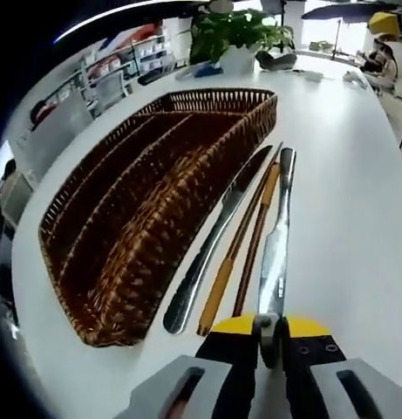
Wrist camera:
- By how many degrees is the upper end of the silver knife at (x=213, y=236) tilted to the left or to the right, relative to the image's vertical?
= 26 deg right
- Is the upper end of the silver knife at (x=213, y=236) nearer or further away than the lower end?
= further away
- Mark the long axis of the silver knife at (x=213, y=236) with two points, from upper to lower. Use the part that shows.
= (x=266, y=142) and (x=171, y=333)
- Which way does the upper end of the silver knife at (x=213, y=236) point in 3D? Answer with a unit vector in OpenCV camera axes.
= [0.47, -0.77, 0.43]
